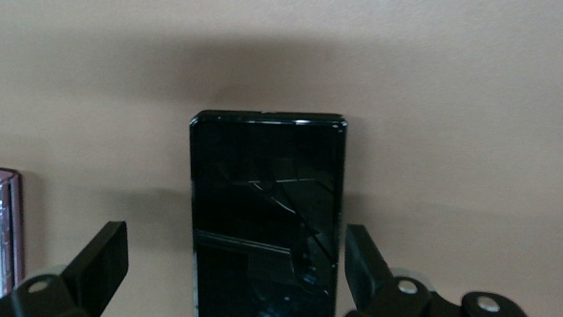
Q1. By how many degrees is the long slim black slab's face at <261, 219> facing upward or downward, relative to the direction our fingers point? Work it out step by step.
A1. Normal (right, down, forward): x=-0.02, y=0.37, z=-0.93
Fingers: x=-0.05, y=-0.26, z=0.96
Result: down by 7°

